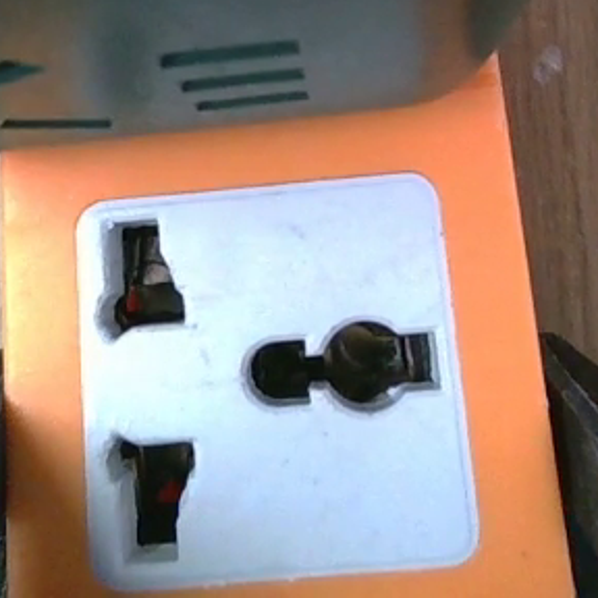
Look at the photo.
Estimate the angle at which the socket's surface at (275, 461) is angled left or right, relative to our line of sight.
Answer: 4 degrees left
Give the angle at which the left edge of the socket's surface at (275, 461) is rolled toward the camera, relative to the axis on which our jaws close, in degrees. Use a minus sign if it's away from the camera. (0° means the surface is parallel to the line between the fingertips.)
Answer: -3
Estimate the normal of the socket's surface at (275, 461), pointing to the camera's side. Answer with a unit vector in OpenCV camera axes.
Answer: (-0.04, -0.05, -1.00)
